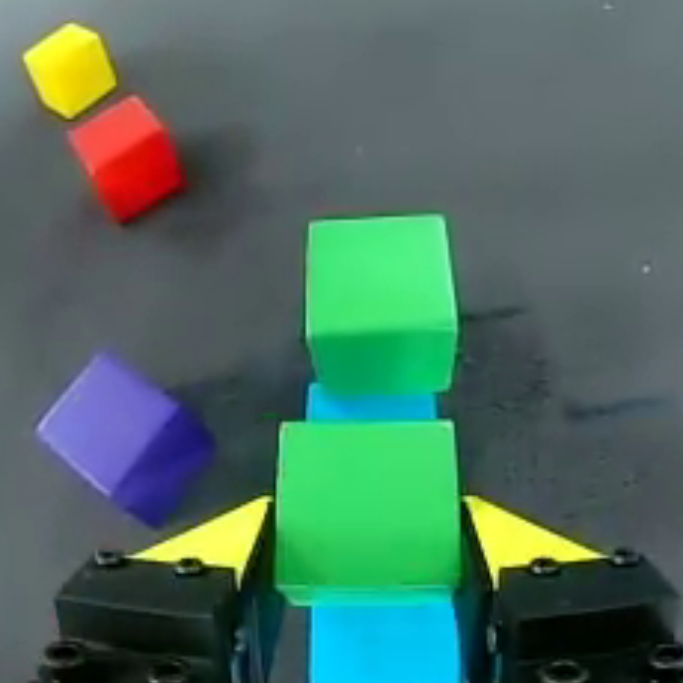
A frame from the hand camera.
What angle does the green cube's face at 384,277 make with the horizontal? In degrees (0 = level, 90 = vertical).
2°.
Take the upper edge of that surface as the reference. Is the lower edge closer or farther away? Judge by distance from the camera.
Closer.
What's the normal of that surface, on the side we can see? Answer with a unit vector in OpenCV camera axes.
(-0.09, -0.48, -0.87)
